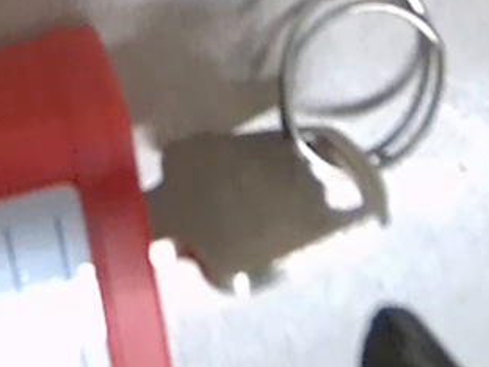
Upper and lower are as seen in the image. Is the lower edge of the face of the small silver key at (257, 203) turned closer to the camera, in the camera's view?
no
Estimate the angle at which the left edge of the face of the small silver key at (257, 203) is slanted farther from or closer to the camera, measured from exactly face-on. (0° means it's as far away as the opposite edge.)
closer to the camera by 24 degrees
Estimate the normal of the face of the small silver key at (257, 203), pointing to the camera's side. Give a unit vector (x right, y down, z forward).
x=0.34, y=0.48, z=-0.81
